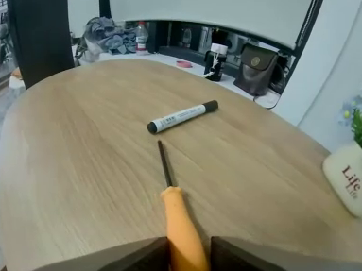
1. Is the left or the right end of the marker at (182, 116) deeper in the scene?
right
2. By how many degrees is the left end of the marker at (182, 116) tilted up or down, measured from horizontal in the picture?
20° down
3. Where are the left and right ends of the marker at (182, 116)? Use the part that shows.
(147, 129) and (217, 103)
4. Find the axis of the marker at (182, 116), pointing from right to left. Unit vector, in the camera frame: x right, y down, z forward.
[-0.73, 0.36, -0.59]
